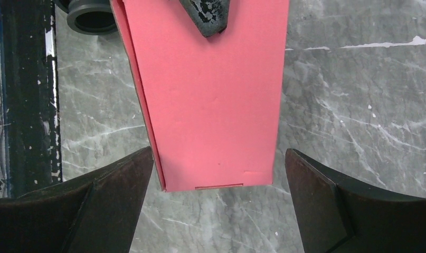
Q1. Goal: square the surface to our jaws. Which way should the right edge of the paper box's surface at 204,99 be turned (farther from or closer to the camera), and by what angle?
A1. turn it closer to the camera by 5°

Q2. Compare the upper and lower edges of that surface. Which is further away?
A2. lower

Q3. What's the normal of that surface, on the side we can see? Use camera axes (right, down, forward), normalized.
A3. (0.03, 0.49, -0.87)

